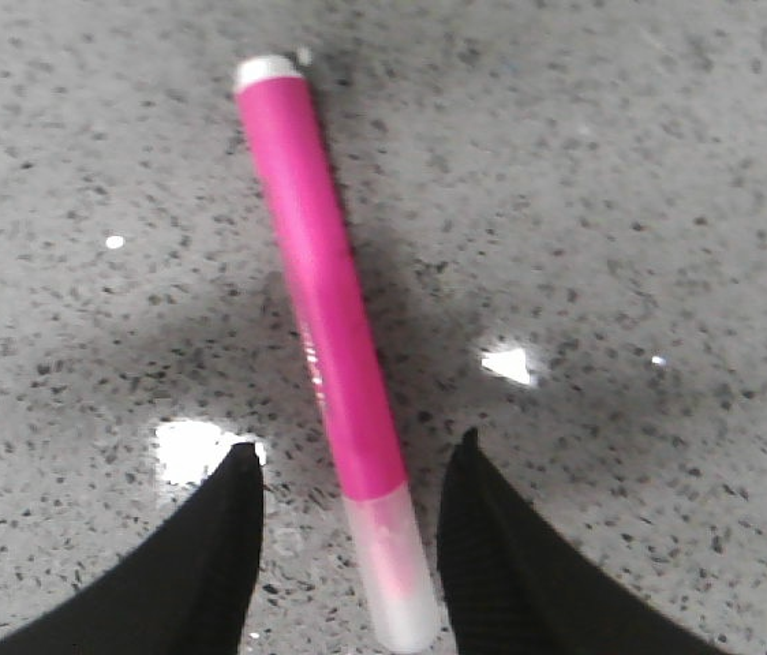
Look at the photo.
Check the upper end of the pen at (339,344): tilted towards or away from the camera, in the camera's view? towards
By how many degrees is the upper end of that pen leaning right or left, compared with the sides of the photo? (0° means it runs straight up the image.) left by 15 degrees
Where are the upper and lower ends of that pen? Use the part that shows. (263,55) and (418,651)
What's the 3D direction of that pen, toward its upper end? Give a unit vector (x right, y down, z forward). x=-0.24, y=-0.96, z=-0.16
